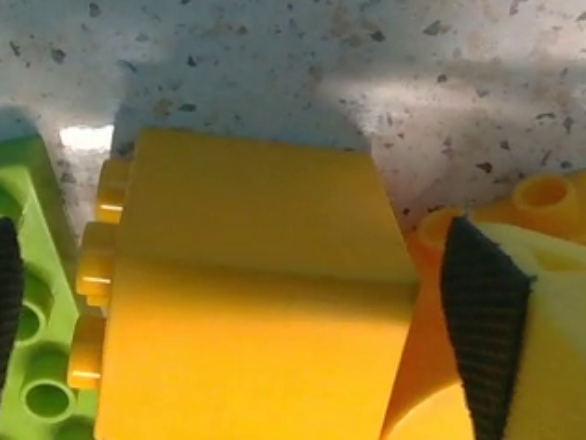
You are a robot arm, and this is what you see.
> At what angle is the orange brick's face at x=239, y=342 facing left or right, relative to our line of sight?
2 deg right
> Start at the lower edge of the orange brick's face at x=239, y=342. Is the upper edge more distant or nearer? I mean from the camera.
nearer
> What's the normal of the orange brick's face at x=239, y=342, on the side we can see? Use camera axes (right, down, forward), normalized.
(0.09, 0.55, -0.83)
